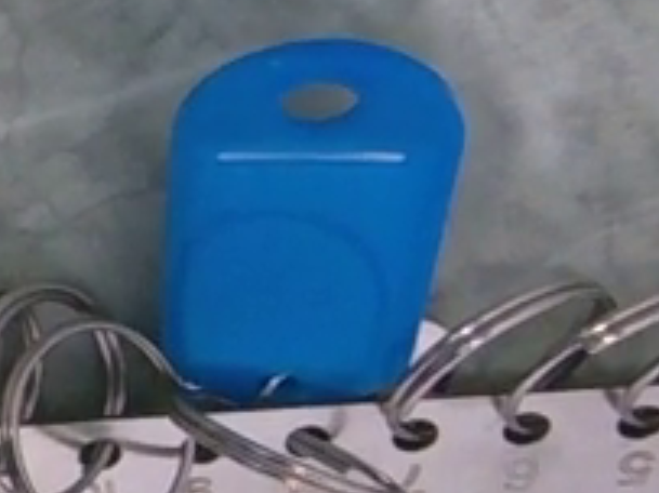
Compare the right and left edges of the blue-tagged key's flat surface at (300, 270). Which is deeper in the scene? right
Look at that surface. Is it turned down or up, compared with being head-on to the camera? down
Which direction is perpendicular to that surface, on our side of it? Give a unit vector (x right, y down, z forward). x=0.14, y=0.62, z=-0.77
